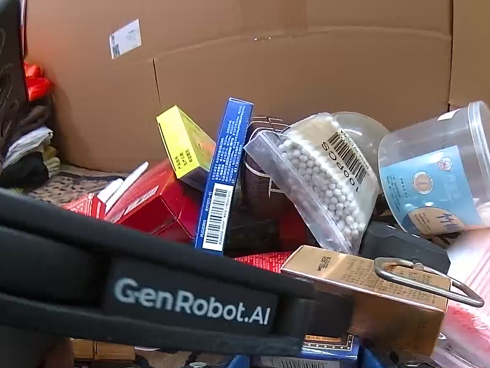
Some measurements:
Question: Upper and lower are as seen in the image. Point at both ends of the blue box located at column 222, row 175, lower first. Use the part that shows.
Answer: column 208, row 253 and column 240, row 99

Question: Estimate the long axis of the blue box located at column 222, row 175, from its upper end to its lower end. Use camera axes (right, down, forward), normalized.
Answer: (-0.16, 0.93, -0.34)

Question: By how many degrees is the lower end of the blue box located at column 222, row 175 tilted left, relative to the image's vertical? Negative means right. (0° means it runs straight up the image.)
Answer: 12

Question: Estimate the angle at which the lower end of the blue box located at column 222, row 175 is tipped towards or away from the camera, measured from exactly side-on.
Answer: Towards the camera by 22°.

